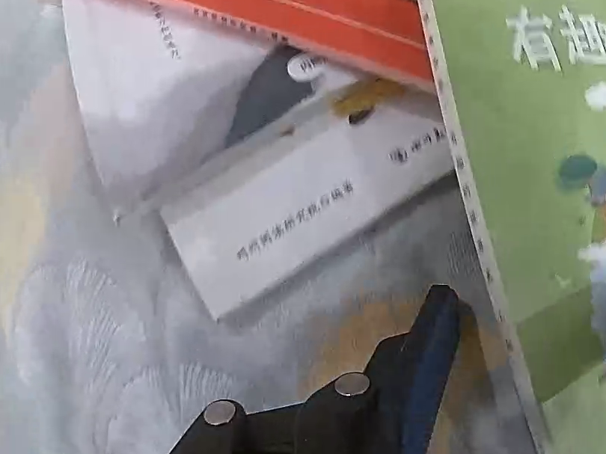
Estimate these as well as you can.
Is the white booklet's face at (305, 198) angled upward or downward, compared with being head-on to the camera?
Up

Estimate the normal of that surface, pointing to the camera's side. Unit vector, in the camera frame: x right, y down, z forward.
(-0.06, -0.28, -0.96)

